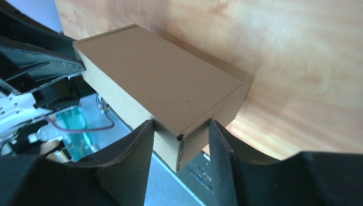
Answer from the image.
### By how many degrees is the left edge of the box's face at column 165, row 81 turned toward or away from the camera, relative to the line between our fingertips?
toward by 3 deg

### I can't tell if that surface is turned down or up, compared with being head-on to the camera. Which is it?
up

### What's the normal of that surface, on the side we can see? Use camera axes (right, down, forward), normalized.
x=0.04, y=-0.70, z=-0.72

